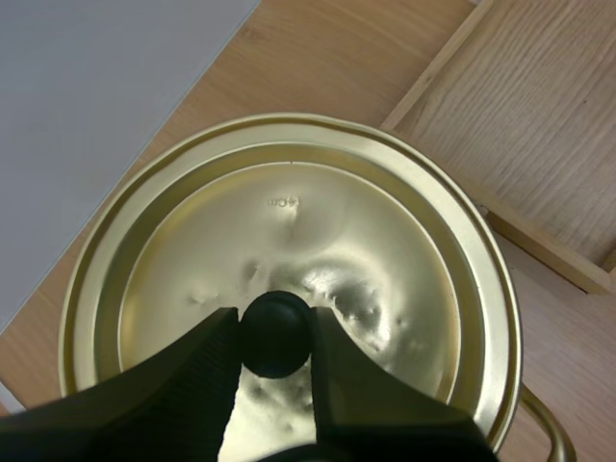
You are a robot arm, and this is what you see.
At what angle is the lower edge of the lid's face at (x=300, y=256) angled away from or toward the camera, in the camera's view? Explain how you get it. Normal (right, down, forward): x=-0.11, y=-0.10, z=-0.99
Result: Toward the camera by 2°
